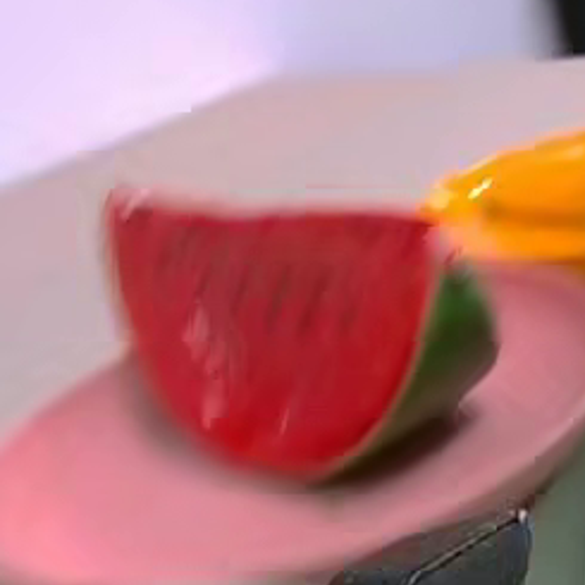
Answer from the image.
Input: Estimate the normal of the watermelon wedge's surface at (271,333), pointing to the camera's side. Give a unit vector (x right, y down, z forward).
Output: (-0.77, -0.06, -0.63)
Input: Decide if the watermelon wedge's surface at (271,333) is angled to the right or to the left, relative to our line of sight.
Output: to the left
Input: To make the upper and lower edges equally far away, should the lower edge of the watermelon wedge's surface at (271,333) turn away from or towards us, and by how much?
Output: turn it 2° away from us
